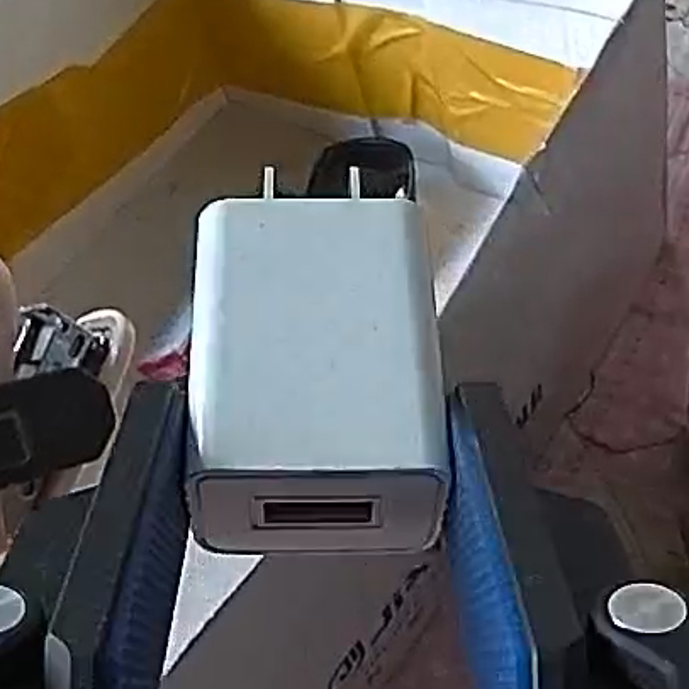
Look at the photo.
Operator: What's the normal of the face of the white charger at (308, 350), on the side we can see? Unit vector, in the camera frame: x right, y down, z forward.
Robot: (0.03, -0.59, -0.81)
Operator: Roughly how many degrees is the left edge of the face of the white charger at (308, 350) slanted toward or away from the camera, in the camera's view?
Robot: 0°
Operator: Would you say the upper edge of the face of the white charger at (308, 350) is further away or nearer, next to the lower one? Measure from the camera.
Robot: further away
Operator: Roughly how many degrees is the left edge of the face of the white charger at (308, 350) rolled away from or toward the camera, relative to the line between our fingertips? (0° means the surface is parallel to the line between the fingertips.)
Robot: 0°
